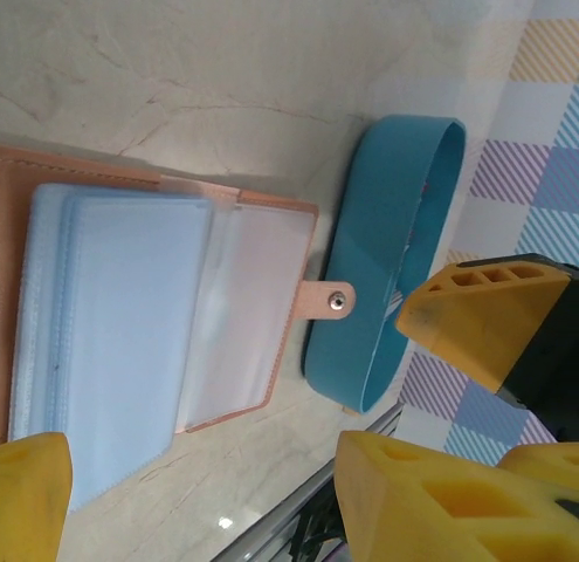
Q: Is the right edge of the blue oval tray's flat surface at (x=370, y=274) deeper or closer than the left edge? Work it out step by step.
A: Normal (right, down, forward): (-0.51, 0.13, -0.85)
Result: Closer
